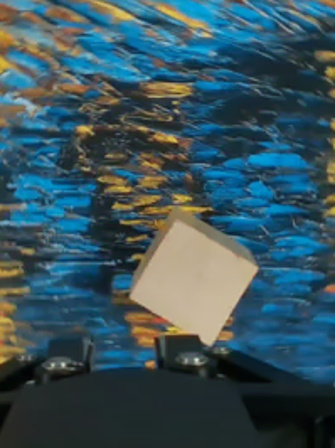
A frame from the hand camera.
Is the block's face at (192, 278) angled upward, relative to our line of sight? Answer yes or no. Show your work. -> Normal (right, down, forward): (-0.05, 0.13, -0.99)
Result: No
